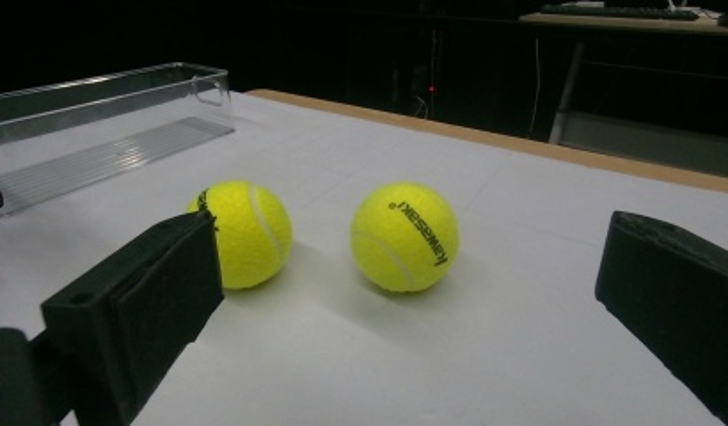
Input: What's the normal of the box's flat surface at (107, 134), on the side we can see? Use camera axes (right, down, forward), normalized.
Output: [0.84, 0.29, -0.46]
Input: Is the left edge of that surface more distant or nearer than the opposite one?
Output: nearer
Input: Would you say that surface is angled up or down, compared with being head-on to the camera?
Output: down
